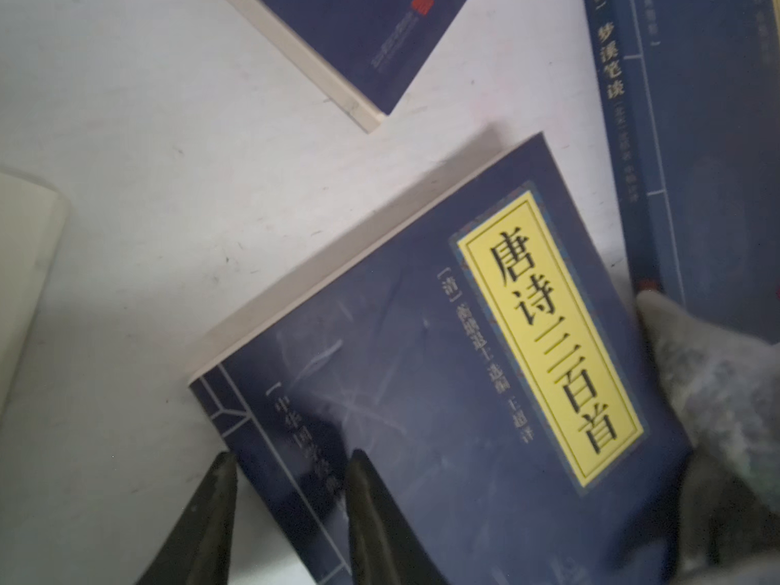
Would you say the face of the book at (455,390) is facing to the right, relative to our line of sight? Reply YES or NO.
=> YES
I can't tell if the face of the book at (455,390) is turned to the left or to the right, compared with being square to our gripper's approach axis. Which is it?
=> to the right
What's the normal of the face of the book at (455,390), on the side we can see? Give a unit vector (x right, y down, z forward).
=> [0.46, 0.04, -0.89]
